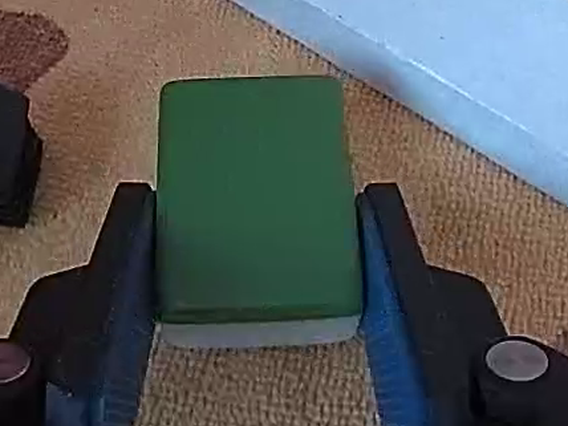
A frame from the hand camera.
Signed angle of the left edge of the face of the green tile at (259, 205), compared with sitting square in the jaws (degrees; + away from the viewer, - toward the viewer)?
3
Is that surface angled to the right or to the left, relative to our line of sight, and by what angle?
Left by 3 degrees.
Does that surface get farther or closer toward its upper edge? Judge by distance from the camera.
Farther.
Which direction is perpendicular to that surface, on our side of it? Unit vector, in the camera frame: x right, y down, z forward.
x=-0.02, y=-0.43, z=-0.90
